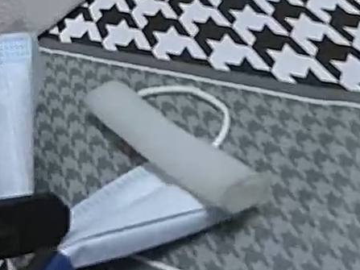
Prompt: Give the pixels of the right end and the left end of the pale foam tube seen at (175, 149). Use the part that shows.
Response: (259, 211) and (93, 86)

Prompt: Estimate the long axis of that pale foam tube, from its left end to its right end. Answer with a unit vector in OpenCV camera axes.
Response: [0.56, 0.39, -0.73]

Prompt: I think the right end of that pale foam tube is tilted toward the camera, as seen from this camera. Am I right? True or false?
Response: true

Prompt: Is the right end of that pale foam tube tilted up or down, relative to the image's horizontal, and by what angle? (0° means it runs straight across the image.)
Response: down by 37 degrees

